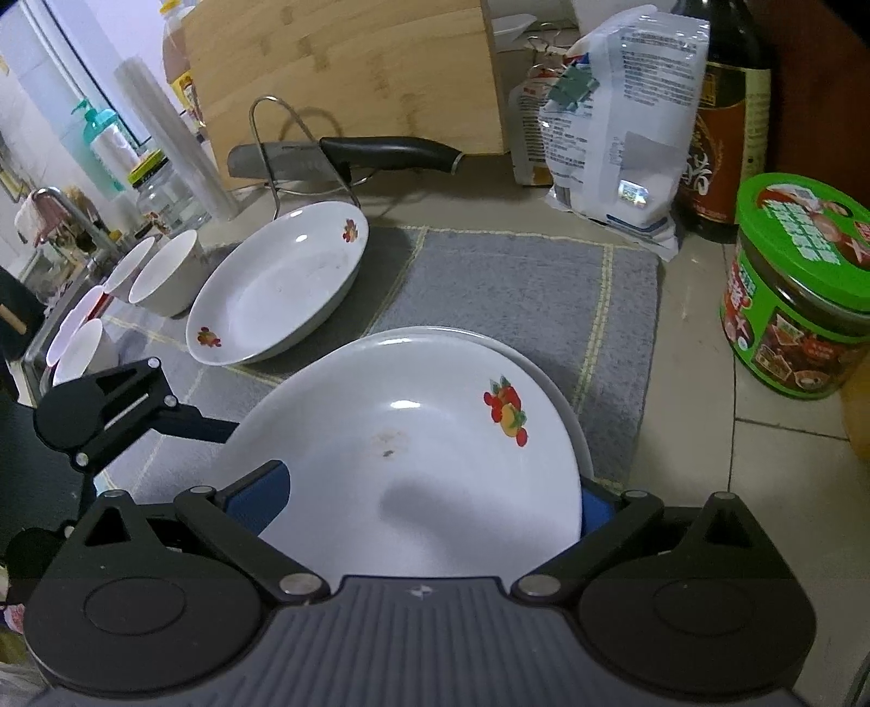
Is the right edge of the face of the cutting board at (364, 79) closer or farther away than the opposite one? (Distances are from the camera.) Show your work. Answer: Normal (right, down, forward): x=-0.46, y=0.56, z=-0.69
Result: closer
